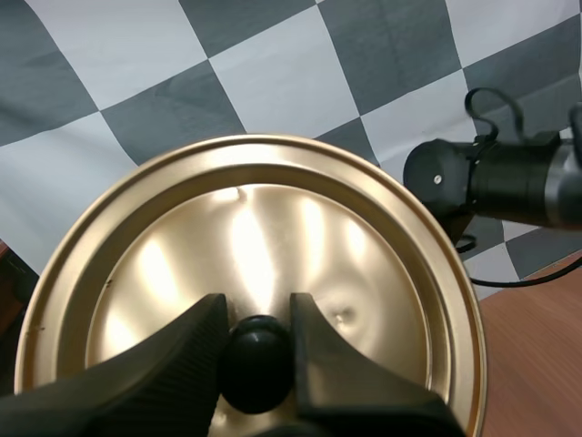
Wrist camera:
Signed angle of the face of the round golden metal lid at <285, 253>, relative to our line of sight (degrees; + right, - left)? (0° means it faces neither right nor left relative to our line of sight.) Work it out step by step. Normal (right, down, forward): (0.01, -0.13, -0.99)
Result: 0
